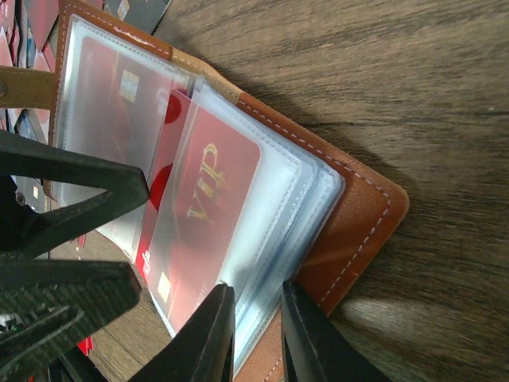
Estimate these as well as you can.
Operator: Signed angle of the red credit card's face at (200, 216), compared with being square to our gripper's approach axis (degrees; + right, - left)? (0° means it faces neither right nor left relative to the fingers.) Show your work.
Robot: Normal (right, down, forward): [-0.65, 0.10, -0.75]
Fingers: [0.01, -0.42, 0.91]
Result: -41
